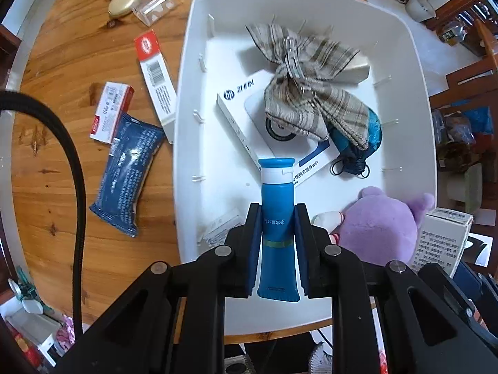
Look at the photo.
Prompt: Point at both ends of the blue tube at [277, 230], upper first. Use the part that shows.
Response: [277, 158] and [277, 302]

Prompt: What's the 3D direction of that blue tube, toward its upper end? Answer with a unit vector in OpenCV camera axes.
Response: [-0.02, -0.98, -0.22]

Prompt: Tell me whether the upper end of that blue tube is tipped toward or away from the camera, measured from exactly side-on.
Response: Toward

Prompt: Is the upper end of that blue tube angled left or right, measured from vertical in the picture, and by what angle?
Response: 0°

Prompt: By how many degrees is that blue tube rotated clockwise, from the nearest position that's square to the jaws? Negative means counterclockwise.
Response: 0

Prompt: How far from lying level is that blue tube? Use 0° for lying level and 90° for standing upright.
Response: 8°

